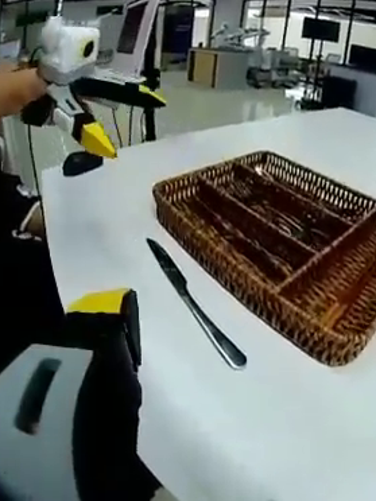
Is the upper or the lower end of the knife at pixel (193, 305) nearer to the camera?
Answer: Lower.
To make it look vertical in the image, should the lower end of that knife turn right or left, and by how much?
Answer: Turn it 35° left.
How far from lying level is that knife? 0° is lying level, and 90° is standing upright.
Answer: 0°.
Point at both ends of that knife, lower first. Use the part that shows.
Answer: (242, 368) and (151, 236)
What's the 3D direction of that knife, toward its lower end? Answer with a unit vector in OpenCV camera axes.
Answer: (0.42, 0.58, -0.70)
